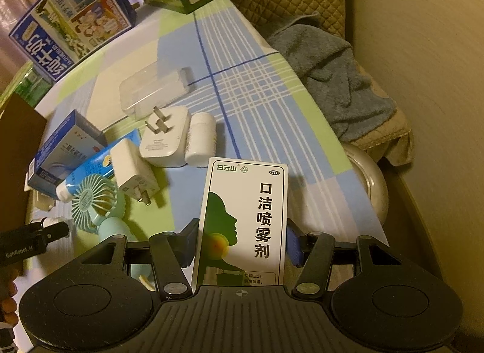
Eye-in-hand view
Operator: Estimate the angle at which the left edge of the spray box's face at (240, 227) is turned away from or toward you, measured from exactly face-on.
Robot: toward me by 1°
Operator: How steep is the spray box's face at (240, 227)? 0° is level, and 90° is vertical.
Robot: 14°
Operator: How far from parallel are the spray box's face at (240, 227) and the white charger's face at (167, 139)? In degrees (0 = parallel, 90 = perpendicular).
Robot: 15°
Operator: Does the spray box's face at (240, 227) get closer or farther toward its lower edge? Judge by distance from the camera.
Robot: closer
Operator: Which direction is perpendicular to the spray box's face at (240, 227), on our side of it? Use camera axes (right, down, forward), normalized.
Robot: x=0.02, y=-0.43, z=-0.90
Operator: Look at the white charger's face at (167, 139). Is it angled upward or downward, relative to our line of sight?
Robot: upward
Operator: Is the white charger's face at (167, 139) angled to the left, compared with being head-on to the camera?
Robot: yep
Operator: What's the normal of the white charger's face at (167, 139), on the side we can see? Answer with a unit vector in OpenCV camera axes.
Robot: x=-0.23, y=-0.34, z=-0.91
